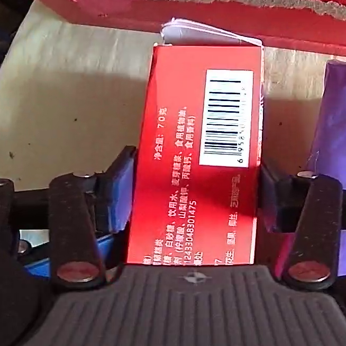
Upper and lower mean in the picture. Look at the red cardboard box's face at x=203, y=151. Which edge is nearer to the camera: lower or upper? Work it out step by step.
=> Normal (right, down, forward): x=-0.18, y=-0.15, z=-0.97
Result: lower
